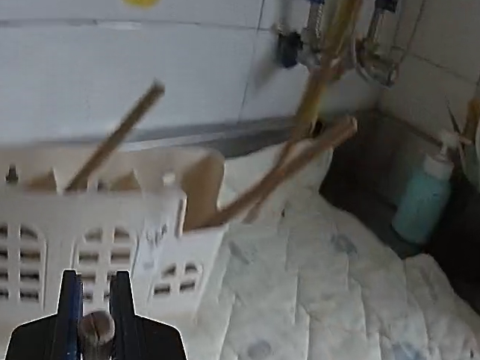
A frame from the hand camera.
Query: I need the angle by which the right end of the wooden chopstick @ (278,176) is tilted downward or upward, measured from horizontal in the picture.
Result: 36 degrees up.
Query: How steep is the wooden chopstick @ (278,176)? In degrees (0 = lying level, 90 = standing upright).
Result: 54 degrees.
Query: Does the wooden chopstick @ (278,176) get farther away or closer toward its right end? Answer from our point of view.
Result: Closer.
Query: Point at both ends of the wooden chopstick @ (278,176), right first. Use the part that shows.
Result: (355,119) and (199,231)
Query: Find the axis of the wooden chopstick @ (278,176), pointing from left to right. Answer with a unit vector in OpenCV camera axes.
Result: x=0.75, y=-0.54, z=-0.38
